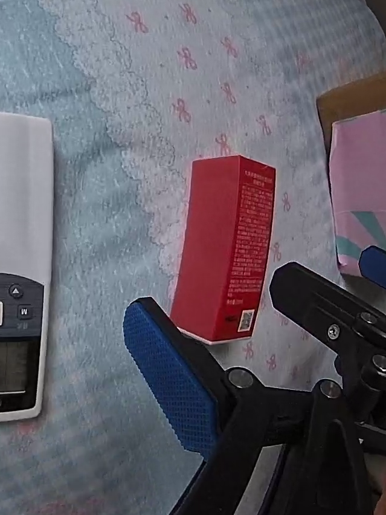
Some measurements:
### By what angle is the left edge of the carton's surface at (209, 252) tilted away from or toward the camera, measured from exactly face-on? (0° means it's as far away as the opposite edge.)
Away from the camera by 42°

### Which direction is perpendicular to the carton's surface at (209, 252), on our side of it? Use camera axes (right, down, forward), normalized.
x=-0.69, y=-0.08, z=-0.72

